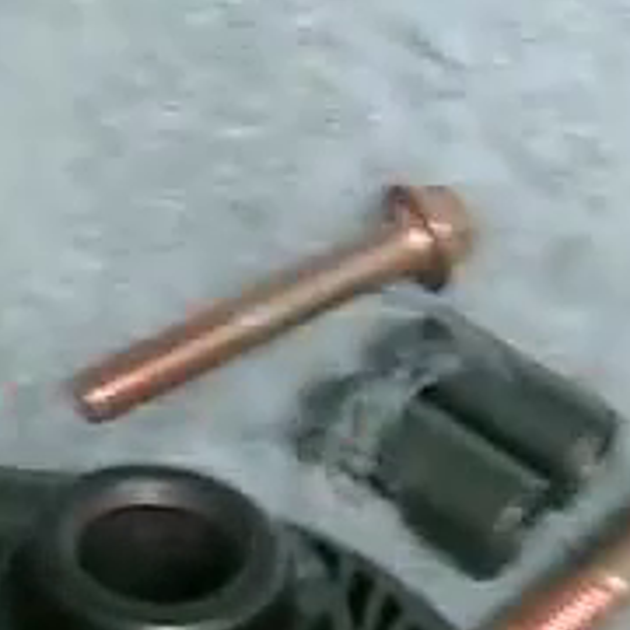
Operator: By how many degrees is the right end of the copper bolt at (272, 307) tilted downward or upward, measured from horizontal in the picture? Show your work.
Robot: Ends: right (467, 209); left (77, 405)
Result: 27 degrees up.
